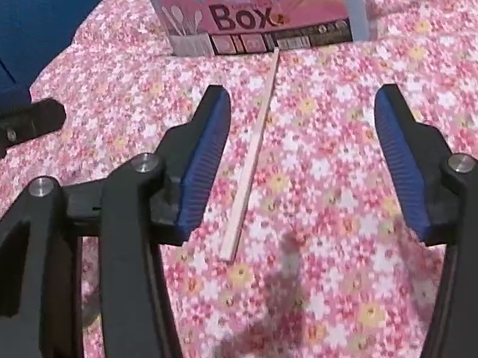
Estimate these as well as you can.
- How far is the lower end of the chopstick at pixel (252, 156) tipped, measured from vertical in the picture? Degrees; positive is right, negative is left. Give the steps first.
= Ends: lower (225, 262); upper (279, 48)
Result: -14
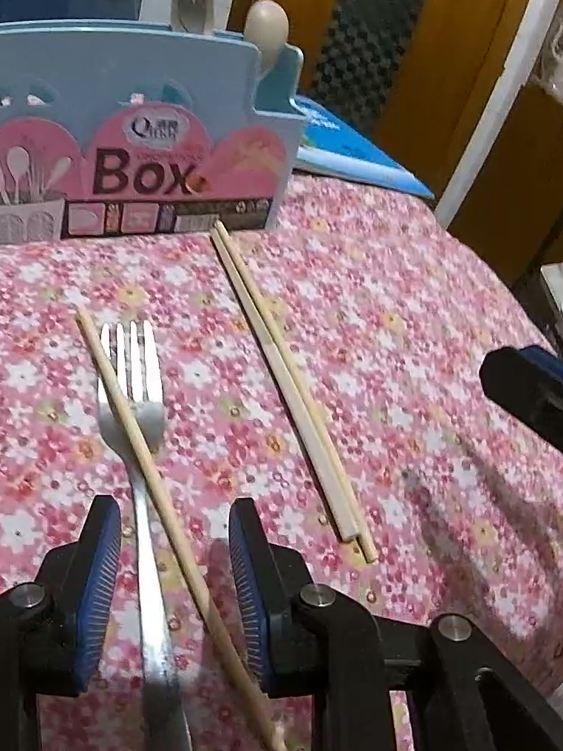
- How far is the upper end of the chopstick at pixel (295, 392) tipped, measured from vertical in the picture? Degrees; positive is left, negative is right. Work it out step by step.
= Ends: upper (213, 224); lower (366, 565)
Result: 24
